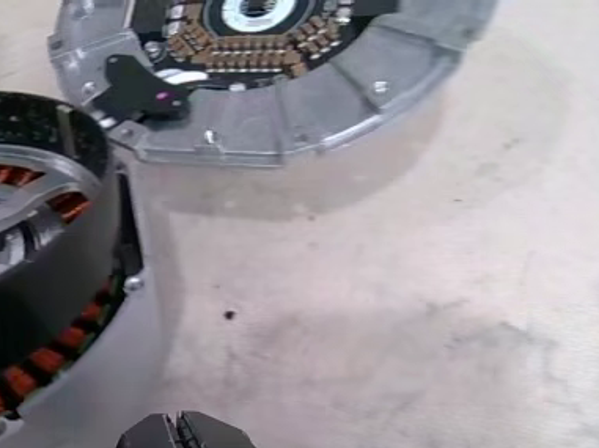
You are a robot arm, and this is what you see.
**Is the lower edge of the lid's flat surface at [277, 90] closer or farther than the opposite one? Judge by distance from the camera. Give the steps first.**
Normal (right, down, forward): x=-0.03, y=-0.68, z=-0.73
Result: Closer

